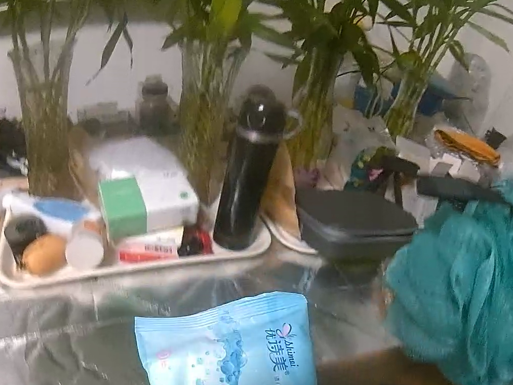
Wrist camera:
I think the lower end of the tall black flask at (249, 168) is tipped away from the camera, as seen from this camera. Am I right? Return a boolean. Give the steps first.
Ends: lower (228, 249); upper (270, 89)
Axis, upper to lower (right, down, forward): x=-0.24, y=0.86, z=0.46
Result: True

